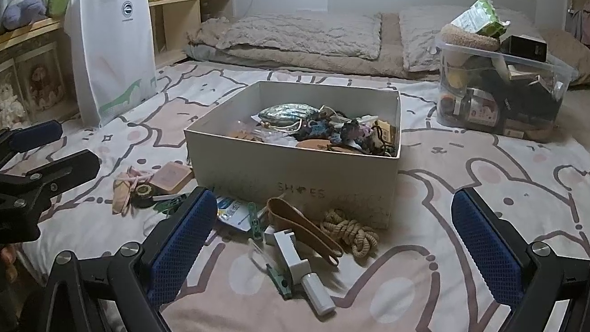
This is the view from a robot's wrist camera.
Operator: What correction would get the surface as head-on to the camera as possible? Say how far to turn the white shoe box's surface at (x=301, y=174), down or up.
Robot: Turn it up by 36°.
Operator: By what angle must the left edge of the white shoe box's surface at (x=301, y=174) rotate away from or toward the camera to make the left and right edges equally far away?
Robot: Turn it toward the camera by 22°.
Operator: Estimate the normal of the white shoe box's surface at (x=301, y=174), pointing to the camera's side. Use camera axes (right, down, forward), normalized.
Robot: x=-0.33, y=0.53, z=-0.78
